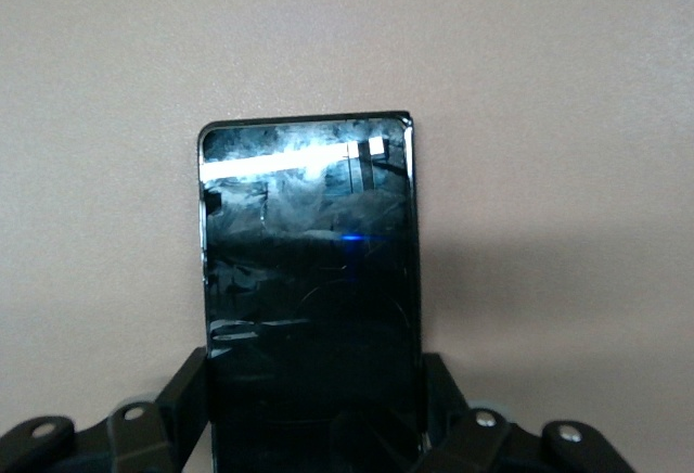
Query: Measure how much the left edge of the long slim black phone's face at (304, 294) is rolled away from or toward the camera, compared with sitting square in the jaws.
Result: 1° away from the camera
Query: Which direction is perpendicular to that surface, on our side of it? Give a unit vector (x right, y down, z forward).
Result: x=-0.02, y=0.07, z=-1.00
